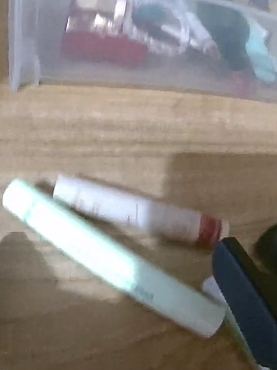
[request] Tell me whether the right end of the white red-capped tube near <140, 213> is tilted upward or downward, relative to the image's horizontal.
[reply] down
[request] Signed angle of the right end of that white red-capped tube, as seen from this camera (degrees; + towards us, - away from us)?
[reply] -7
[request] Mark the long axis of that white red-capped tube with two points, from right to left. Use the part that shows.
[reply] <227, 237> and <54, 187>
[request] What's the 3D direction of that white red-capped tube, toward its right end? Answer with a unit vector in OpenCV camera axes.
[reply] (0.96, 0.28, 0.08)
